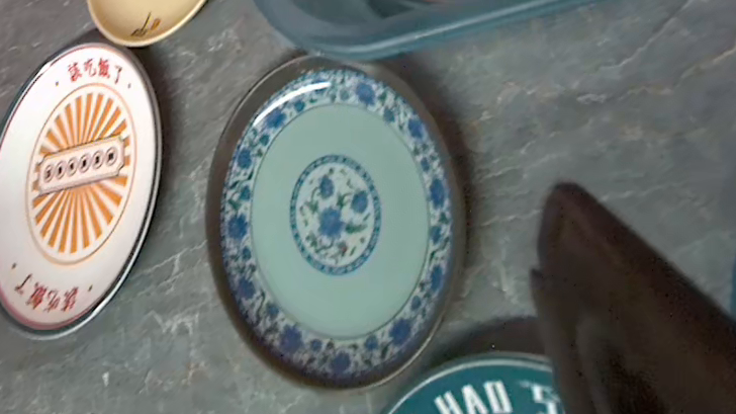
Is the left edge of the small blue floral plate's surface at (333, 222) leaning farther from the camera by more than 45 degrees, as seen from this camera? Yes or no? no
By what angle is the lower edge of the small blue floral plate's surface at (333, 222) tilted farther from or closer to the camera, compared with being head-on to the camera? closer to the camera by 7 degrees
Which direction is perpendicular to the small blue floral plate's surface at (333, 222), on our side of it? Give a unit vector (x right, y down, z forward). [-0.44, -0.12, -0.89]
